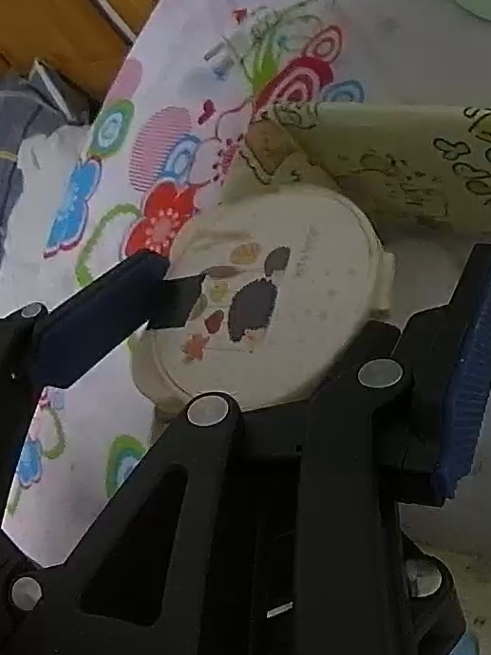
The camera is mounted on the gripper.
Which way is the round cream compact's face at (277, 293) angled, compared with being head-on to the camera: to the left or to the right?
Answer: Left.
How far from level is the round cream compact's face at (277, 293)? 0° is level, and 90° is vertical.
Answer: 14 degrees.
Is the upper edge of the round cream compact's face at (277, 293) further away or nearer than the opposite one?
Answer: Further away.
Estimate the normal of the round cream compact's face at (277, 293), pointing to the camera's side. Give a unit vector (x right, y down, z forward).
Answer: [-0.54, -0.47, -0.70]
